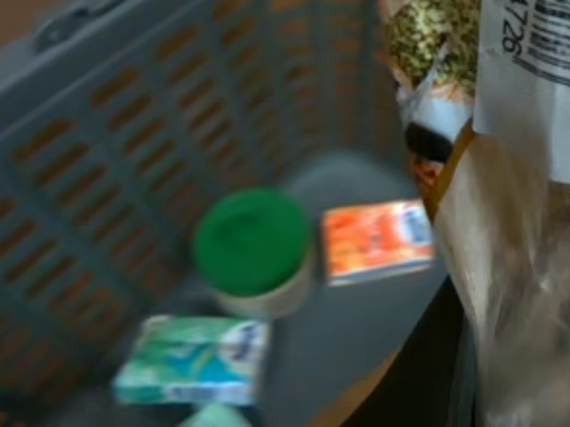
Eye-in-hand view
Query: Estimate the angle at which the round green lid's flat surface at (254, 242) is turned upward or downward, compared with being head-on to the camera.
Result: up by 18°
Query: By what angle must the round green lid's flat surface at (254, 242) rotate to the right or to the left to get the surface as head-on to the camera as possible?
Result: turn it right by 8°
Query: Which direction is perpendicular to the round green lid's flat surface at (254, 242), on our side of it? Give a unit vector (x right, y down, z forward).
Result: [-0.10, -0.35, -0.93]
